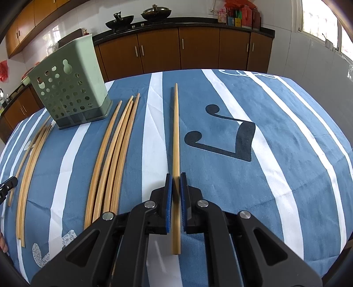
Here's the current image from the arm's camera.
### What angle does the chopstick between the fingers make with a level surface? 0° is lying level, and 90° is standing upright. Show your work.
Ends: upper [176, 83]; lower [176, 254]
Axis, lower to upper (right, down, forward): [0.00, -0.77, 0.64]
Up: [-0.06, -0.64, -0.76]
Result: 0°.

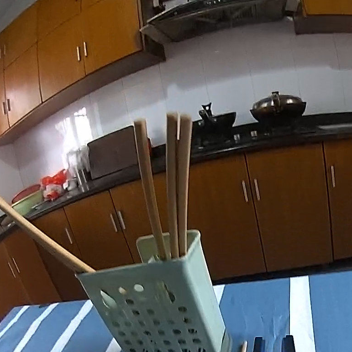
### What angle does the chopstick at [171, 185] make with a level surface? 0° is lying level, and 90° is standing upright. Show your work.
Ends: upper [173, 112]; lower [175, 258]
Axis, lower to upper (right, down, forward): [-0.02, -0.85, -0.52]
Up: [-0.25, -0.96, -0.12]
Result: 62°.

